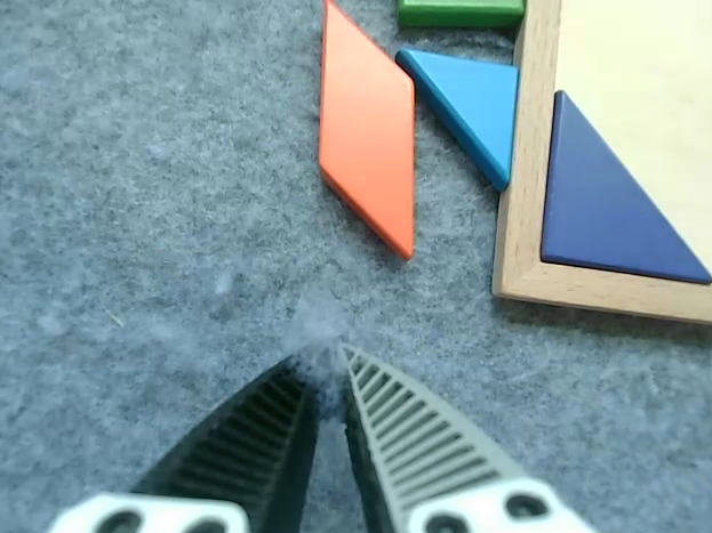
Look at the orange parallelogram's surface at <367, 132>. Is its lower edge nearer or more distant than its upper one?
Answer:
nearer
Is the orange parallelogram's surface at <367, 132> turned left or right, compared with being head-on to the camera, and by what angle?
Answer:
2 deg right
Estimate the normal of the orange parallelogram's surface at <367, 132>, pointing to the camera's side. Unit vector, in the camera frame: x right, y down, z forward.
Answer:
x=0.02, y=-0.16, z=-0.99
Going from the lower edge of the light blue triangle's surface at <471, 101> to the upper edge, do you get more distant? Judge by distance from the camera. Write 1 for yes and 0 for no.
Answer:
1
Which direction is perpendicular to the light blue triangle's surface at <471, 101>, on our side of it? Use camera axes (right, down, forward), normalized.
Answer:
x=0.04, y=-0.16, z=-0.99
